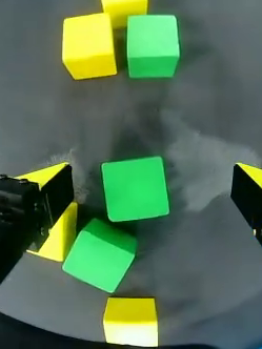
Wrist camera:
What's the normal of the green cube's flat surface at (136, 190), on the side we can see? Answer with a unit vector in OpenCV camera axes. x=-0.08, y=0.03, z=-1.00
